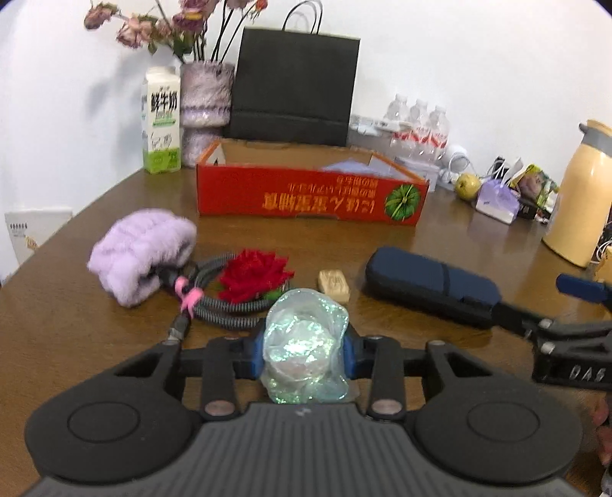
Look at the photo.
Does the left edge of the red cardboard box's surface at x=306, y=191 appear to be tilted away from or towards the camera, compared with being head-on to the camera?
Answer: Towards the camera
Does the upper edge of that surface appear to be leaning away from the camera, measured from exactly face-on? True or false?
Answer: False
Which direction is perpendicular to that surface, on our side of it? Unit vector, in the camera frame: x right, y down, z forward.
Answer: (0.16, 0.54, -0.83)
